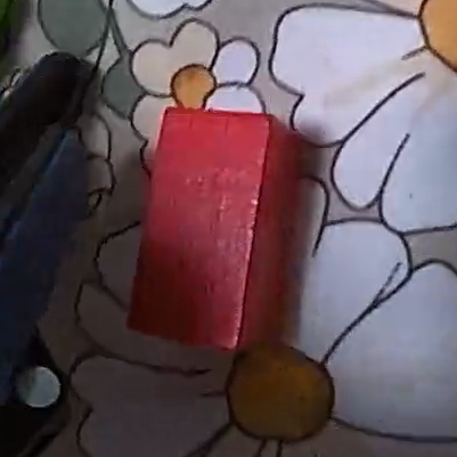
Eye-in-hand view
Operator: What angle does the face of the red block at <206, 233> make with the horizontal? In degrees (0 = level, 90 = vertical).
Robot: 4 deg.
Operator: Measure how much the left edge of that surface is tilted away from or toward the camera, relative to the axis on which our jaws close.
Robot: 13 deg away.
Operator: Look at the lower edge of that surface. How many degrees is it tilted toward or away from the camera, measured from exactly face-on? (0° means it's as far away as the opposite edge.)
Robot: 0 deg.
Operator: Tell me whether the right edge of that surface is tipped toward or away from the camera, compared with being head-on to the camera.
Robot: Toward.
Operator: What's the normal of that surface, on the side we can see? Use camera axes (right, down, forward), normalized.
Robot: [-0.30, 0.00, -0.95]
